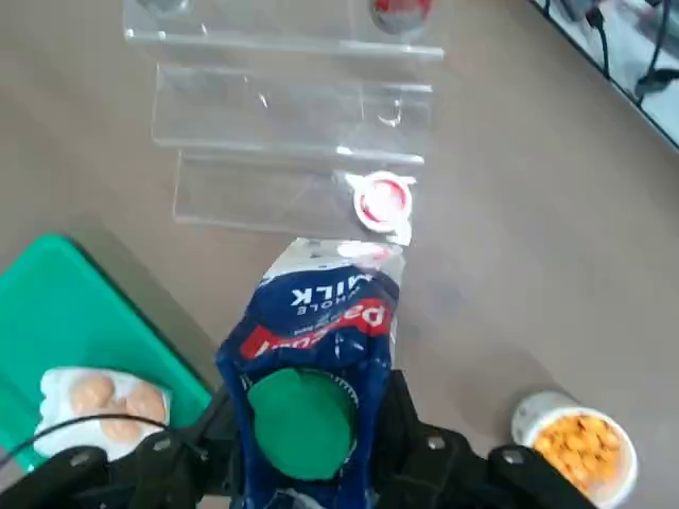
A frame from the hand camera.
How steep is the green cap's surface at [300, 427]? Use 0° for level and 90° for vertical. 3°
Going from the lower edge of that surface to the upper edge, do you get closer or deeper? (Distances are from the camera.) Closer
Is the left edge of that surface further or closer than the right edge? Further
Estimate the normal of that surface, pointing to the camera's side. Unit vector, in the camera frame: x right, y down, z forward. (-0.12, 0.10, -0.99)
